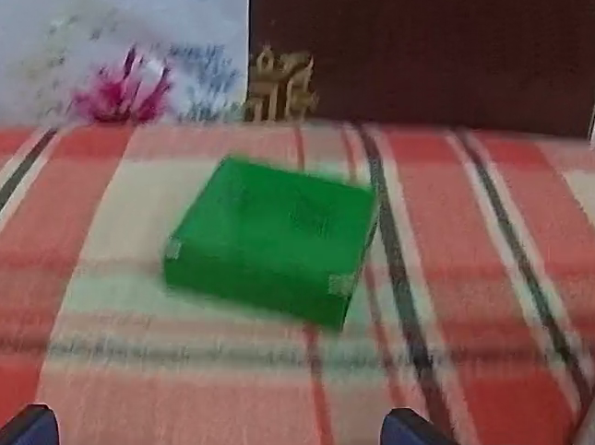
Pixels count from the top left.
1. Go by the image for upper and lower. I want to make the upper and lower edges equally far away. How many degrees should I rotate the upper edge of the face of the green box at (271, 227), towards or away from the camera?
turn it 55 deg towards the camera
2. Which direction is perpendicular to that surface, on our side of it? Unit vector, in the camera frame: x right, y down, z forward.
x=0.11, y=-0.82, z=-0.56
